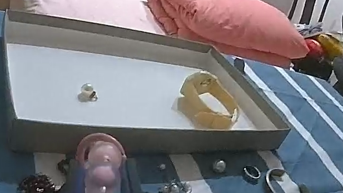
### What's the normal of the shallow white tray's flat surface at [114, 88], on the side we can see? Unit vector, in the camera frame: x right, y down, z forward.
(0.39, -0.78, -0.48)

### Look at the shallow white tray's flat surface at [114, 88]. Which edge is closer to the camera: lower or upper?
lower

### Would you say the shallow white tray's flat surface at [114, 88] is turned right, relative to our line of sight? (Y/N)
Y

